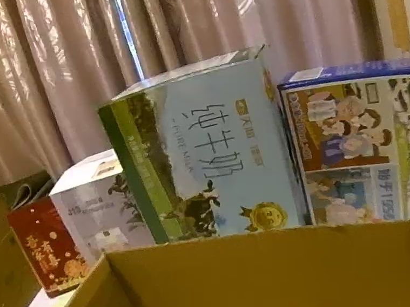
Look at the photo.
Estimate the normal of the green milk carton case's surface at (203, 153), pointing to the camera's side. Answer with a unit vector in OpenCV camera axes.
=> [-0.21, 0.39, -0.90]
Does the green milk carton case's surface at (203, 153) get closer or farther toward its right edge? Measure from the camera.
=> closer
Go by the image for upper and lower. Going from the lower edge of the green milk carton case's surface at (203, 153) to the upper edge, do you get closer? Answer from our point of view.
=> yes
